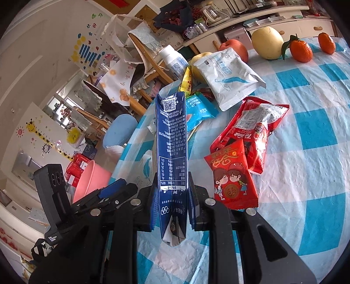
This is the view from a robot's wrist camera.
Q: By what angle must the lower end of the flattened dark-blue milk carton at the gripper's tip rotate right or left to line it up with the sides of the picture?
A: Turn it 1 degree left.
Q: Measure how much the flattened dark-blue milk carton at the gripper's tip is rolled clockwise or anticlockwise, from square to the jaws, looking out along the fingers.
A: 1 degree anticlockwise.
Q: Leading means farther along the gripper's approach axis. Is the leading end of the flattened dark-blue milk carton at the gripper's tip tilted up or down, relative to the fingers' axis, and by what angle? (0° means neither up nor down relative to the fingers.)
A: 66 degrees up.
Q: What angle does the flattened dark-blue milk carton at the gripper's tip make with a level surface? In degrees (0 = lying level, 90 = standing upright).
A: 27 degrees.
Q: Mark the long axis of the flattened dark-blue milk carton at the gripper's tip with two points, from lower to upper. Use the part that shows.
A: (x=173, y=246) and (x=171, y=91)
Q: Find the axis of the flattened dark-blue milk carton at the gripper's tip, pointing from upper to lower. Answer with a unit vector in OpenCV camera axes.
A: [0.02, 0.99, -0.16]
